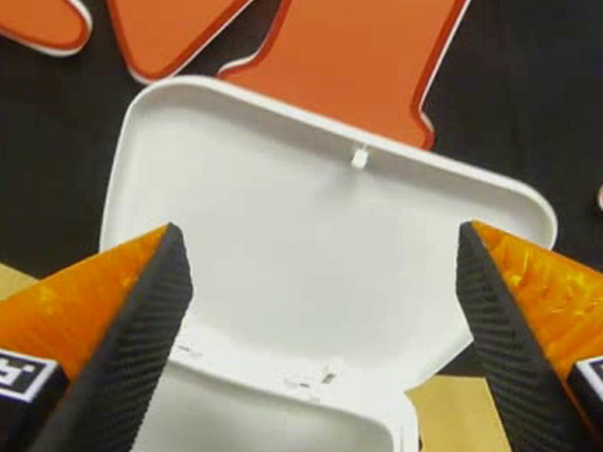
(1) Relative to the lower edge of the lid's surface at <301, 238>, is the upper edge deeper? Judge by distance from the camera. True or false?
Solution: False
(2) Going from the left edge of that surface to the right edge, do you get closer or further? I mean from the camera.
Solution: Closer
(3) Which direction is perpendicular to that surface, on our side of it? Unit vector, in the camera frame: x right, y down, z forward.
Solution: x=-0.18, y=0.62, z=-0.76
